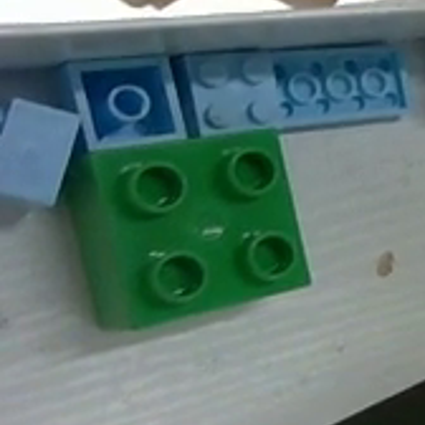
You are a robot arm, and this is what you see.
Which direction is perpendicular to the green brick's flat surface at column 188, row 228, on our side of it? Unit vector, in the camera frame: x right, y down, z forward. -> [0.31, -0.08, -0.95]
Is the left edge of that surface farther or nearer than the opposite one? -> nearer
